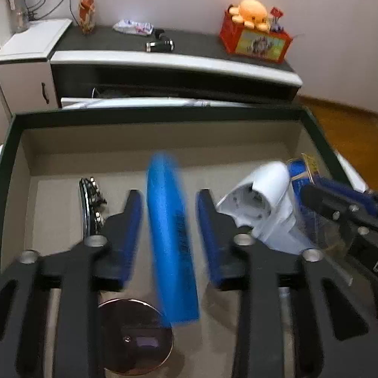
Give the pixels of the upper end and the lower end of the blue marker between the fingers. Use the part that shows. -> (x=157, y=153) and (x=182, y=323)
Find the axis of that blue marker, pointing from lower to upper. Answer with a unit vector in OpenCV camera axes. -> x=-0.18, y=-0.94, z=0.29
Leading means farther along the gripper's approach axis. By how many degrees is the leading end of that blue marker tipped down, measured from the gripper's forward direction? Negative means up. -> -44
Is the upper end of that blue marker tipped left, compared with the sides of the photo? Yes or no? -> Yes.
